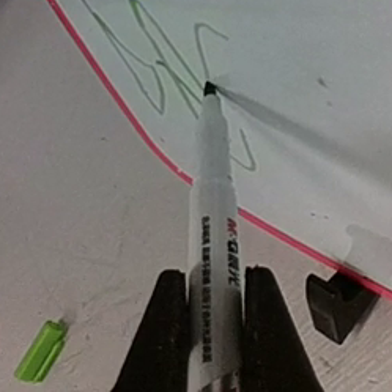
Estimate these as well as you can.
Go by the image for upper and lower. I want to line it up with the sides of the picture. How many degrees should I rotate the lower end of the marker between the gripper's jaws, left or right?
Turn it 1 degree left.
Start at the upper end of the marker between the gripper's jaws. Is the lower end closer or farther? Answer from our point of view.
Closer.
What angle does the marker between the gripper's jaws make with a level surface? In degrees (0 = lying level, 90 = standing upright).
16 degrees.
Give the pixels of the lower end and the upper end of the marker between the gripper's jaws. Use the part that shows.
(218, 391) and (211, 82)
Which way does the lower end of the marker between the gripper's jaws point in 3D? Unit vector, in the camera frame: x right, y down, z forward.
(-0.01, 0.75, -0.66)
